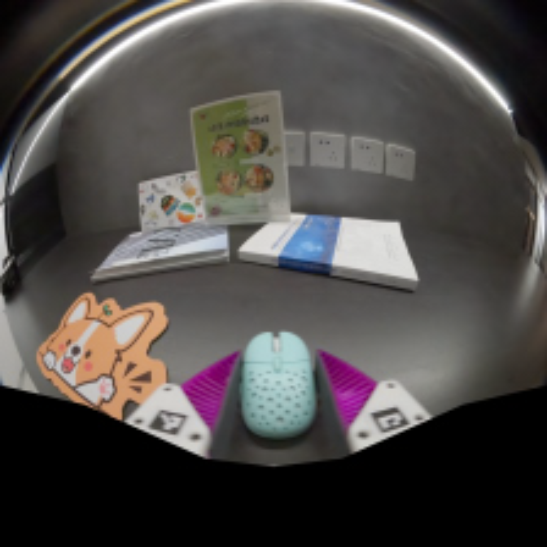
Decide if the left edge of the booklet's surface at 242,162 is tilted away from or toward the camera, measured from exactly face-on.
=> Away.
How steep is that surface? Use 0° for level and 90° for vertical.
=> 89 deg.
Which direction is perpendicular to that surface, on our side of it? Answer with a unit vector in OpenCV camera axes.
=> (-0.13, 0.52, -0.84)
